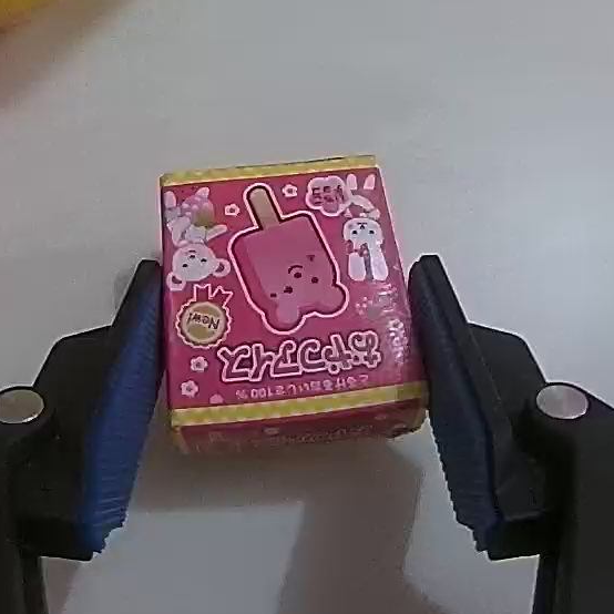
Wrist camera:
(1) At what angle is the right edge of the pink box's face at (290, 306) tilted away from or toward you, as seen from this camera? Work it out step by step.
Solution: Normal (right, down, forward): [-0.02, -0.34, -0.94]
Result: 2° toward
